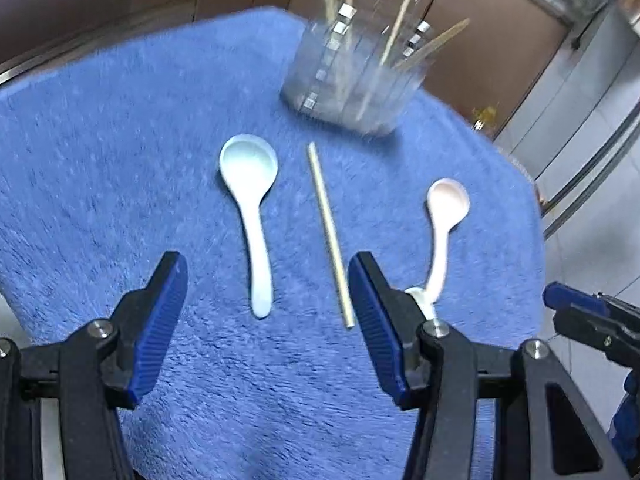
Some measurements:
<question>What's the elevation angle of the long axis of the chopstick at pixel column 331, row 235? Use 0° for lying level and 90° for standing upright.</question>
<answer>0 degrees.</answer>
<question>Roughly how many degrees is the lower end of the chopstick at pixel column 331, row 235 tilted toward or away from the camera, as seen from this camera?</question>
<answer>Toward by 34 degrees.</answer>
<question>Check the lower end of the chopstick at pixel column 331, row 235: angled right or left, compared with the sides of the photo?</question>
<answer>Right.</answer>
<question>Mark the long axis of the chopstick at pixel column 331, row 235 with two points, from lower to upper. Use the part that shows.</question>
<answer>column 350, row 328 and column 309, row 143</answer>
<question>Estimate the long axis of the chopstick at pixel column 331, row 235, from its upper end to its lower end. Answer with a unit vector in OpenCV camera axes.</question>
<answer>x=0.17, y=0.84, z=-0.52</answer>
